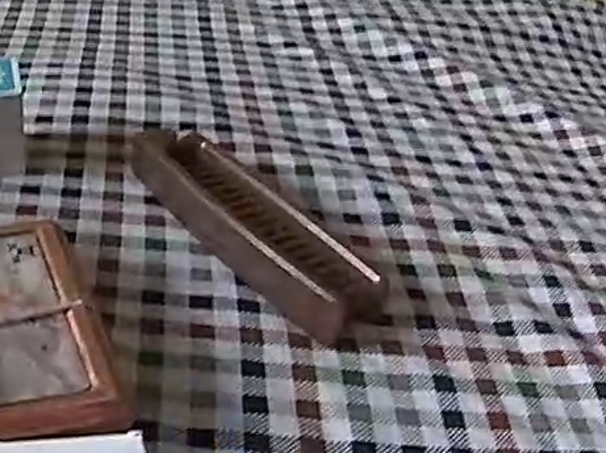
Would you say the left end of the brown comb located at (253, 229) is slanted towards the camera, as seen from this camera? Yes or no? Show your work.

Ends: left (139, 133); right (363, 329)
Axis, right to left (right, down, forward): (-0.65, -0.51, 0.56)
Result: no

